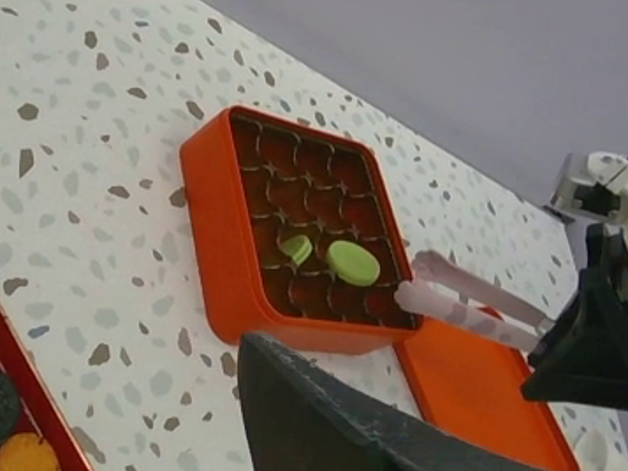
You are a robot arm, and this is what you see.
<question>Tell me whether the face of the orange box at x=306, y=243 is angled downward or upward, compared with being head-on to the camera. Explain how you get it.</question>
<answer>Normal (right, down, forward): x=0.68, y=-0.41, z=-0.60
Result: up</answer>
